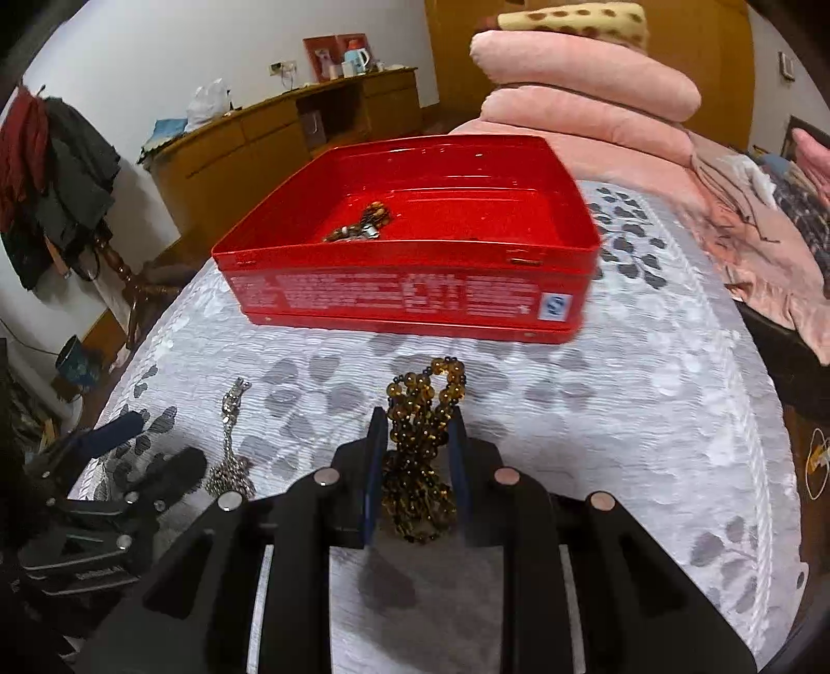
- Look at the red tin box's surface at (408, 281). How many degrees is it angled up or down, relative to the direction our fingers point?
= 35° down
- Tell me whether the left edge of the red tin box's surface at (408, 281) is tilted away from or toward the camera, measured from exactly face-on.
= away
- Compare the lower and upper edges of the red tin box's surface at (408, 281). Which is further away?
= lower
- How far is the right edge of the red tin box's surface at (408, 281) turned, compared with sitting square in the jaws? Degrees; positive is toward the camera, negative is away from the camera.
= 11
